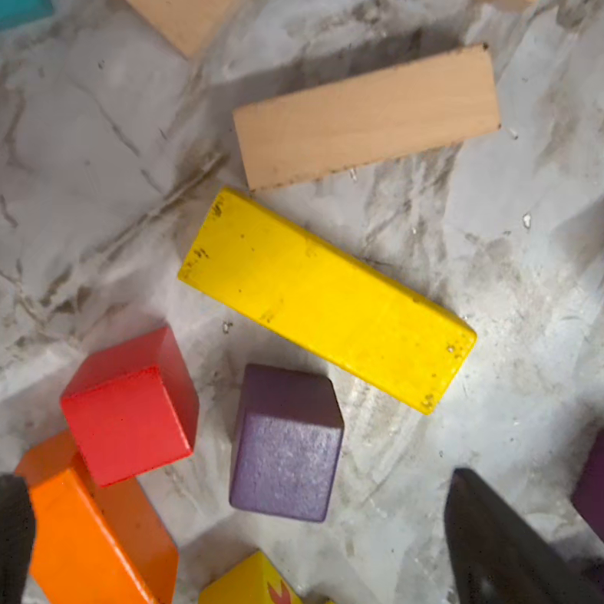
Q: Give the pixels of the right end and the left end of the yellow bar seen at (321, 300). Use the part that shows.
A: (458, 377) and (199, 231)
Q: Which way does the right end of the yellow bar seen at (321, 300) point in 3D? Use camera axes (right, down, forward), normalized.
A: x=0.86, y=0.44, z=0.26
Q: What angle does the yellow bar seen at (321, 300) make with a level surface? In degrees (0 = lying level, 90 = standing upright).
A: 0 degrees.
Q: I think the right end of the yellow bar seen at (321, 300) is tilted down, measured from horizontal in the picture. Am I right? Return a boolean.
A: True
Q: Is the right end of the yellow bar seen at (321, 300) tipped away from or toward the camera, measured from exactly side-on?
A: Away.
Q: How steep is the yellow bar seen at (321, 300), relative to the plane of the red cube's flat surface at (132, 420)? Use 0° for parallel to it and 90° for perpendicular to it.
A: 1 degree.
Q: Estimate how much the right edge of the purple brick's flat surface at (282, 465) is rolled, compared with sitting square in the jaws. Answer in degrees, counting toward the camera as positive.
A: 4
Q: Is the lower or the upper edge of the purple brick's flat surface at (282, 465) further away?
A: Lower.
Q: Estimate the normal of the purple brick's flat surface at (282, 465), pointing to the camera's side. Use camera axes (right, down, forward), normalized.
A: x=0.05, y=0.29, z=-0.96
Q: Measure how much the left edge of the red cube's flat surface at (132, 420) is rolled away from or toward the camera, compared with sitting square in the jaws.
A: 0 degrees.
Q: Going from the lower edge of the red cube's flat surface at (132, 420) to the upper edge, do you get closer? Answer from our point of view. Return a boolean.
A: True
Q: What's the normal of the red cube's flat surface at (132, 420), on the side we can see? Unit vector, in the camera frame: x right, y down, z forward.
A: x=0.12, y=0.28, z=-0.95
